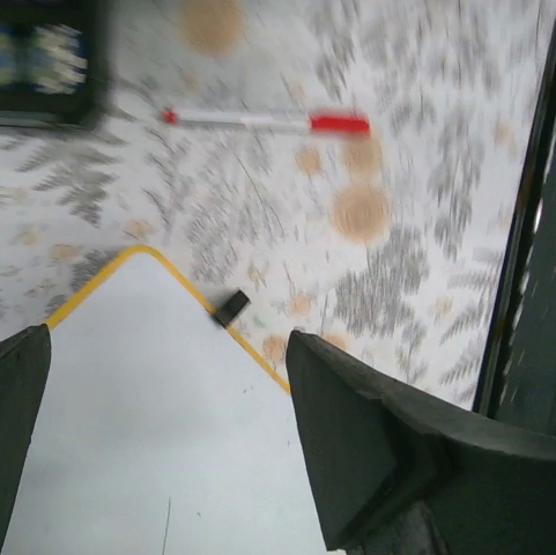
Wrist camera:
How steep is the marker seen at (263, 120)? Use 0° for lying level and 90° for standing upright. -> 1°
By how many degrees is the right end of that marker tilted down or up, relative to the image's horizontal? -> down by 2°
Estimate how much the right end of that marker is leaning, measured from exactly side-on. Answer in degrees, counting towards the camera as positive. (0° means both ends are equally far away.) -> -7
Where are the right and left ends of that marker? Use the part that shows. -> (371, 125) and (162, 116)
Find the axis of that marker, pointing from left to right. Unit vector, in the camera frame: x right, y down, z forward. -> x=0.99, y=0.05, z=0.16
